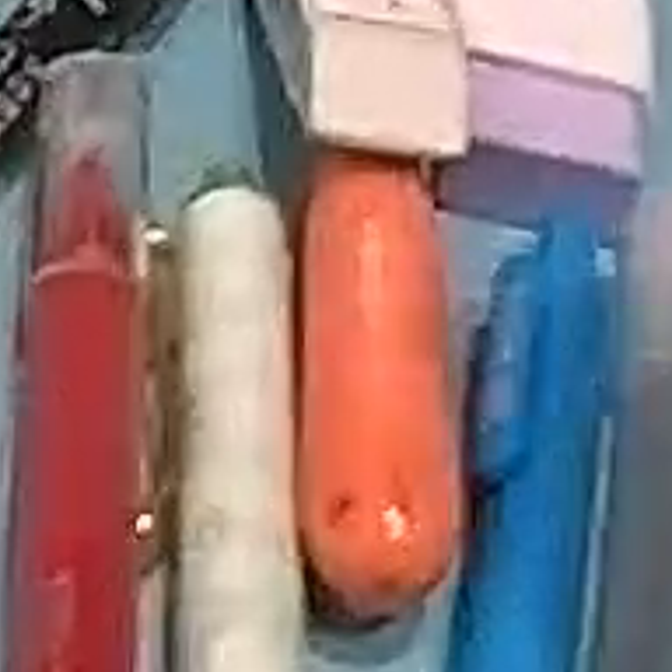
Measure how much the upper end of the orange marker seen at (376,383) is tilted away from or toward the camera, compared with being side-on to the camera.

Away by 46 degrees.

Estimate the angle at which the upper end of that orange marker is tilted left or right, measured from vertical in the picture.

Left by 3 degrees.

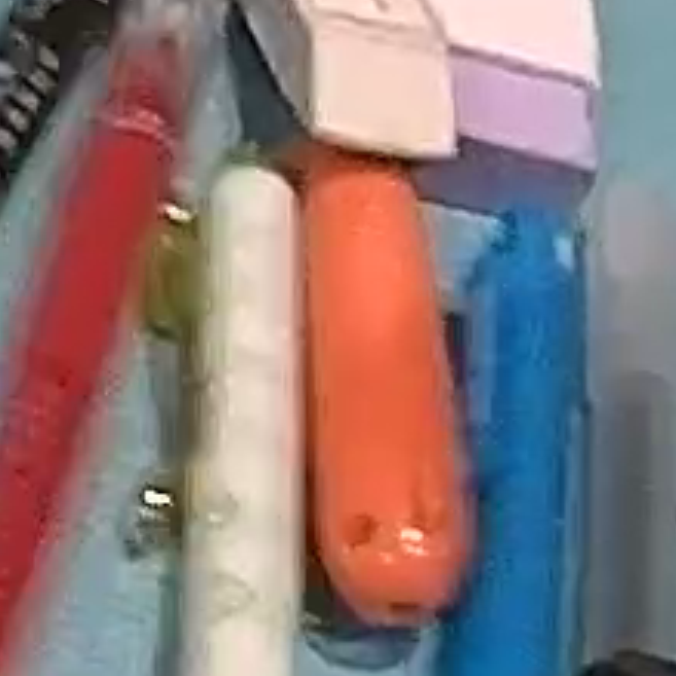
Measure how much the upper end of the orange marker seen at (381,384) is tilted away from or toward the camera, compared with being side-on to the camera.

Away by 41 degrees.

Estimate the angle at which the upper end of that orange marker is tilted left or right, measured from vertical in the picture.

Left by 5 degrees.

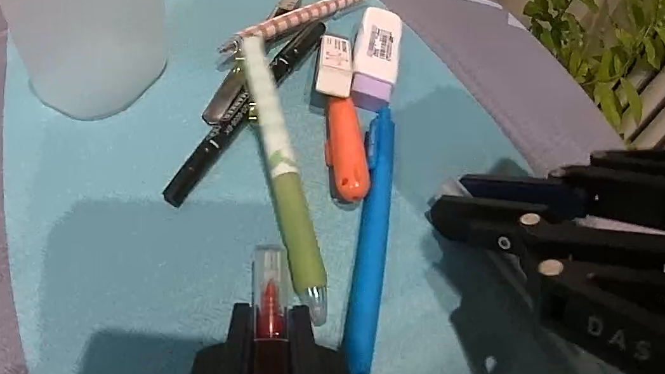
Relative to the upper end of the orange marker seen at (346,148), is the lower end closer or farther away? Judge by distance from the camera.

Closer.

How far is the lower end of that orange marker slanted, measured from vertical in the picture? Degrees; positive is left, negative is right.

-8

